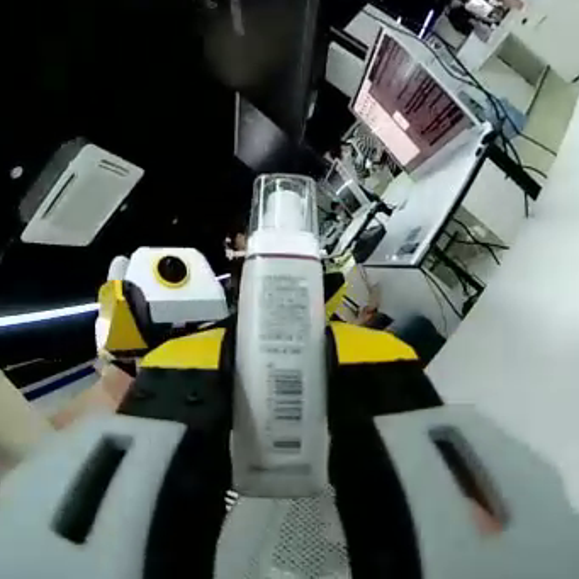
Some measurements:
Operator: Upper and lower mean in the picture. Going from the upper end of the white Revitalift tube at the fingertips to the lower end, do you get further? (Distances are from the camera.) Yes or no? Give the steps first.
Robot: Ends: lower column 278, row 496; upper column 282, row 175
Axis, upper to lower (right, down, forward): (0.00, 0.92, -0.38)
Result: No.
